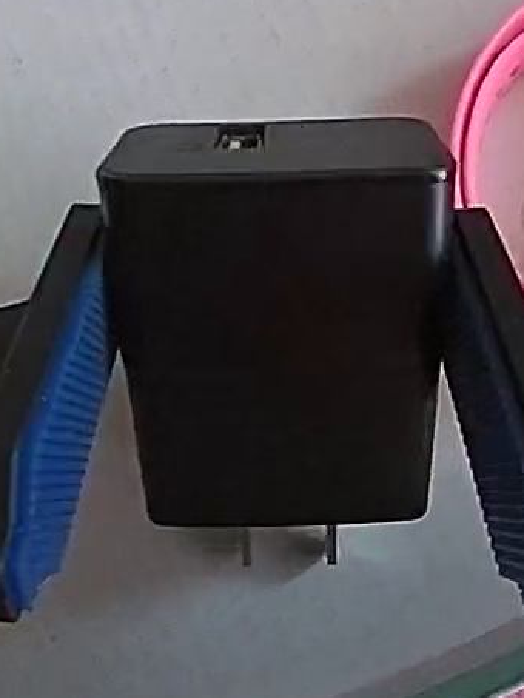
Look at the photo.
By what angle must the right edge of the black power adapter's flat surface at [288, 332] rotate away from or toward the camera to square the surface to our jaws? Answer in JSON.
{"turn": "away", "degrees": 1}
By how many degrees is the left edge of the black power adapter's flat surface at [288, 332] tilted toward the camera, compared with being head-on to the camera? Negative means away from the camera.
0
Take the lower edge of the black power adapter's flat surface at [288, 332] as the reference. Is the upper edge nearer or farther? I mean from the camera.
Nearer
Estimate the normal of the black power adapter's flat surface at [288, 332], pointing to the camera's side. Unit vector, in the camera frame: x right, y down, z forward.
x=-0.03, y=0.56, z=-0.83
